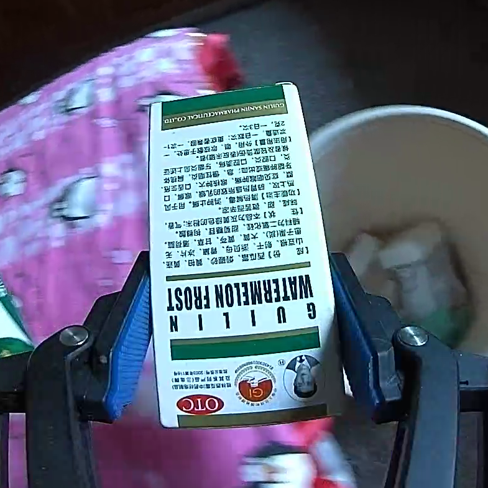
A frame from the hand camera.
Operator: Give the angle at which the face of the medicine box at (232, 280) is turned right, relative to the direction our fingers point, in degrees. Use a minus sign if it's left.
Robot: -5
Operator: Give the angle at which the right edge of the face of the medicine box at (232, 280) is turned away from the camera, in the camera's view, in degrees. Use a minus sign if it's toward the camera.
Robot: -4
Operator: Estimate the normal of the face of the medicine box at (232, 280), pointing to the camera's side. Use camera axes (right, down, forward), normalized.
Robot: [-0.04, -0.23, -0.97]
